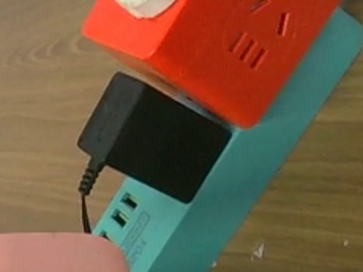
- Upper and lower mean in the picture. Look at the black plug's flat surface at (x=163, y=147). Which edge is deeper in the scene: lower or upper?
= the lower edge
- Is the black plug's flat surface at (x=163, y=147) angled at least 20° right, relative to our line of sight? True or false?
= true
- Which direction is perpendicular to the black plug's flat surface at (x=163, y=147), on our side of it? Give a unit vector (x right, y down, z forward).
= [0.53, 0.28, -0.80]
